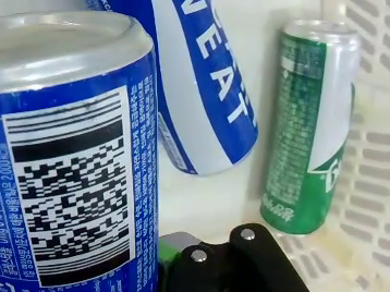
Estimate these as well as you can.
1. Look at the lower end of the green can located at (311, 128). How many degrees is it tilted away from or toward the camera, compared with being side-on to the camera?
21 deg away
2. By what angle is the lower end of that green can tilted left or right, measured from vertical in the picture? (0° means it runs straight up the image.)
7 deg left
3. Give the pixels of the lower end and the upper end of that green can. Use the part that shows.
(291, 233) and (319, 21)
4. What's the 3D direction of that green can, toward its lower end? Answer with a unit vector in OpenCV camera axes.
x=-0.04, y=0.92, z=0.40
